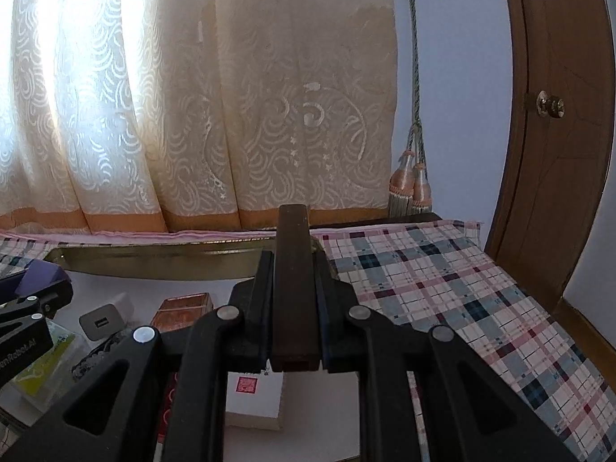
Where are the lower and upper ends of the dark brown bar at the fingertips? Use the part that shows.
(295,371) and (293,204)
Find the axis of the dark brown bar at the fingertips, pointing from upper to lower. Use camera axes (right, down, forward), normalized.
[0.05, 0.57, -0.82]
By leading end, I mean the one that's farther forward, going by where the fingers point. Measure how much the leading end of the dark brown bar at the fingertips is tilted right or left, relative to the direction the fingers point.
1° right
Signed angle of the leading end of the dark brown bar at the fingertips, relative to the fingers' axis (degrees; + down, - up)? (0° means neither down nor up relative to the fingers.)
-11
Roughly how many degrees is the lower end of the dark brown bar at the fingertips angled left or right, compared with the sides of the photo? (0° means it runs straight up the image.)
0°
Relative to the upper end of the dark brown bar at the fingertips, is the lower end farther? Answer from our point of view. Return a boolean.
False
